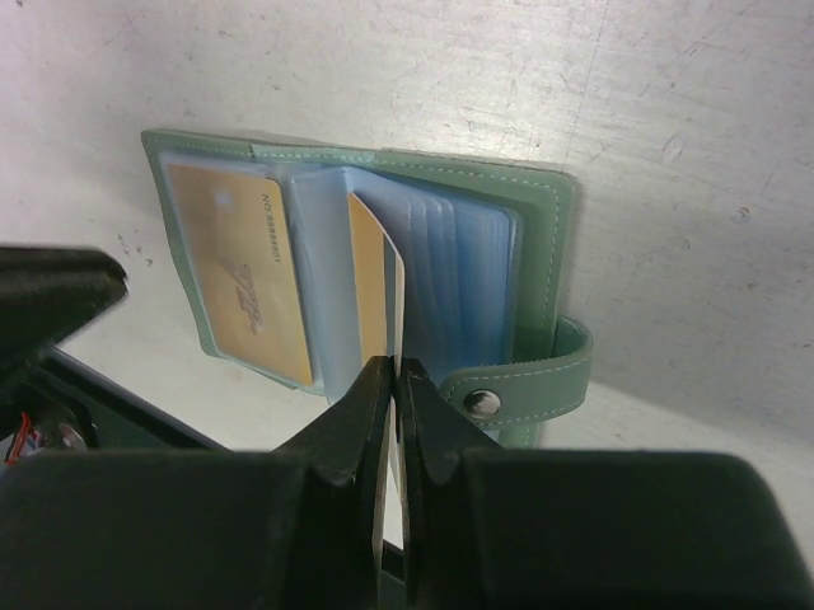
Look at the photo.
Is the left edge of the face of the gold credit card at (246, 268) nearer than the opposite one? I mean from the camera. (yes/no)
No.
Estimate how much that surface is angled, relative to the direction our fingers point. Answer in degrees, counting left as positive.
31
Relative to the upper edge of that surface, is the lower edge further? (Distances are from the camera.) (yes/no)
Yes.
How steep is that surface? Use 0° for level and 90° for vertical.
2°.
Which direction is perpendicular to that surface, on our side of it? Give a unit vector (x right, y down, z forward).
[-0.49, 0.46, -0.74]
